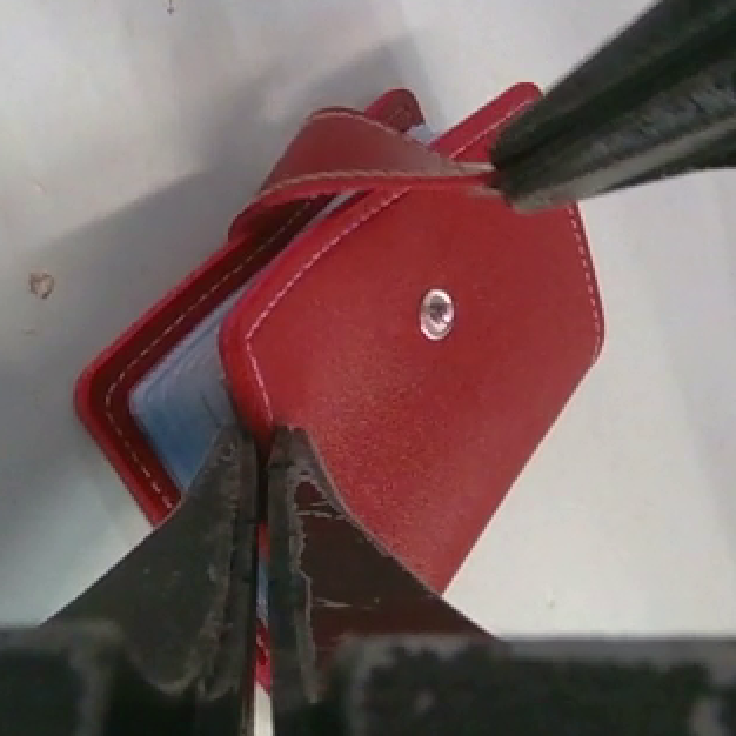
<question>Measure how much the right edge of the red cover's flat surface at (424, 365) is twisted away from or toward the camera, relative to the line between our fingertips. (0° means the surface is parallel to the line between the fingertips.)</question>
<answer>45° away.</answer>
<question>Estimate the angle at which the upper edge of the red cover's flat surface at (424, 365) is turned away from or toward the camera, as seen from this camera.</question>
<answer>3° toward.</answer>
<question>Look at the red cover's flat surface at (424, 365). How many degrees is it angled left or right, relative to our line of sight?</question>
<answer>53° right.</answer>
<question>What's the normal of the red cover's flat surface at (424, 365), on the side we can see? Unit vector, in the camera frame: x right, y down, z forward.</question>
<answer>x=0.77, y=0.04, z=-0.64</answer>
